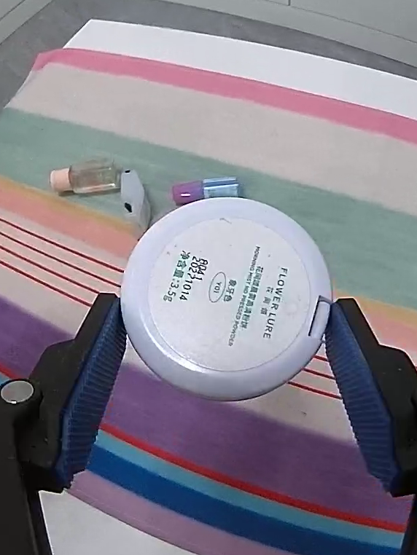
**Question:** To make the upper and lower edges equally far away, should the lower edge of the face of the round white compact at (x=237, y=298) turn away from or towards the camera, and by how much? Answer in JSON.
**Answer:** {"turn": "away", "degrees": 15}

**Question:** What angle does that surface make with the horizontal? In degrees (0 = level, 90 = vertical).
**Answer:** 7 deg

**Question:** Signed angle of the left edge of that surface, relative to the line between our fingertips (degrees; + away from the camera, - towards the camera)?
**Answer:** 1

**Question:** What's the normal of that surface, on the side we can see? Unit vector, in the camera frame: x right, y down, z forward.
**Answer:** (-0.04, -0.30, -0.95)

